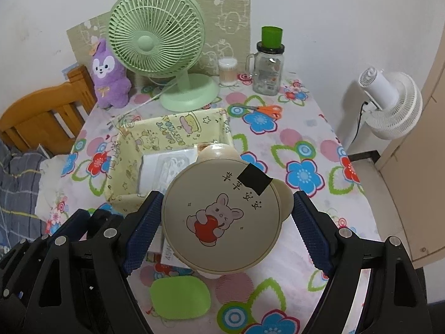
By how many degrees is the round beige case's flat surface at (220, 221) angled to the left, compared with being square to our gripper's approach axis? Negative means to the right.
1

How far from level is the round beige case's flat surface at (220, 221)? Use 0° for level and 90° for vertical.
22 degrees

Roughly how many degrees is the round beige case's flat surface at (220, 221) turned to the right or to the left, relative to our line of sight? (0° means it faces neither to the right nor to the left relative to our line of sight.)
to the left by 3 degrees

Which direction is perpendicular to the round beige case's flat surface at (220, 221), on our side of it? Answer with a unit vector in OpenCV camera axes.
(-0.05, -0.20, -0.98)

